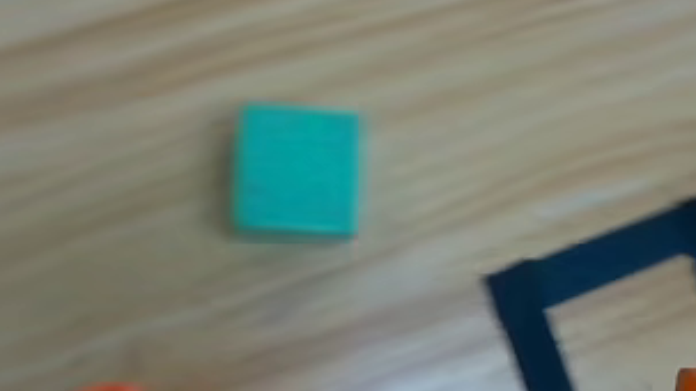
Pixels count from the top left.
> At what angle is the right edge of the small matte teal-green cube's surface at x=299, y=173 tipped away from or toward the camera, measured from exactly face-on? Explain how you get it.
Normal (right, down, forward): [0.14, -0.16, -0.98]
Result: Away from the camera by 5 degrees
